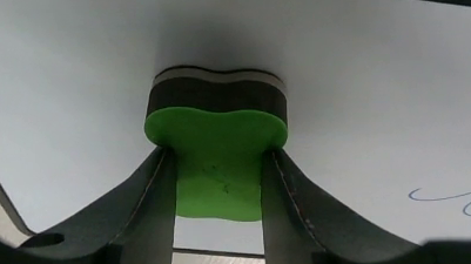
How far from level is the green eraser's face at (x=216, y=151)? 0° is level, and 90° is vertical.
50°
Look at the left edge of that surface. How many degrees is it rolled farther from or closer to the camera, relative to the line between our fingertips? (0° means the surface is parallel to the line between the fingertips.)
3° farther from the camera
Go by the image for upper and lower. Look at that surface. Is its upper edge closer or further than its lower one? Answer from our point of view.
Closer
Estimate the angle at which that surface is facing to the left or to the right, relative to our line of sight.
5° to the left
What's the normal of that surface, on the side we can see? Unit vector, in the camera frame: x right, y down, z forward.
x=-0.03, y=0.74, z=-0.67
